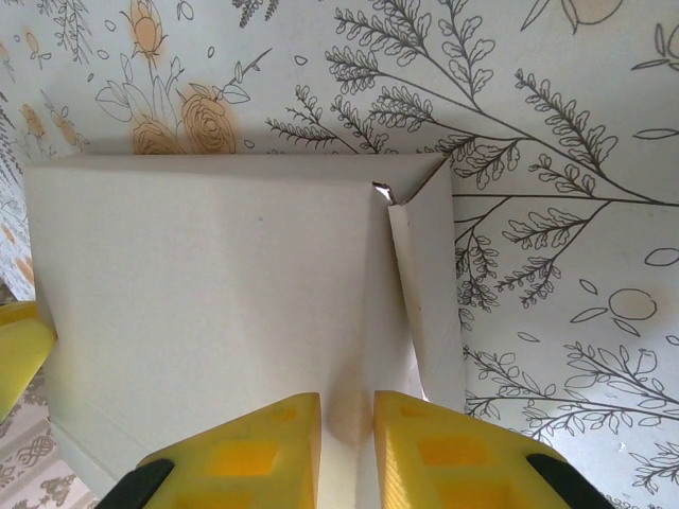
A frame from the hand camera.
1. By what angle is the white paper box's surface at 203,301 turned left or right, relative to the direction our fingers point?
37 degrees left
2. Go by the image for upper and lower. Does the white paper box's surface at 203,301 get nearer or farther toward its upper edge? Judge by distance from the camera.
Nearer
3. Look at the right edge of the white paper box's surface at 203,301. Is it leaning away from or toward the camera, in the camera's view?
Toward the camera
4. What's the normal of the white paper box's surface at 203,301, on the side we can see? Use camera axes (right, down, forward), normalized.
x=-0.59, y=0.17, z=-0.79
